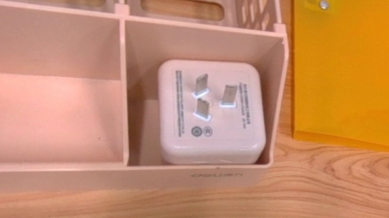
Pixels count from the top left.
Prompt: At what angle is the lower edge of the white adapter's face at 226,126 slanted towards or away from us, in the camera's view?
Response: 19° towards us

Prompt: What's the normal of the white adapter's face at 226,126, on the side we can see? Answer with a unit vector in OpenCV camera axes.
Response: (0.05, -0.36, -0.93)

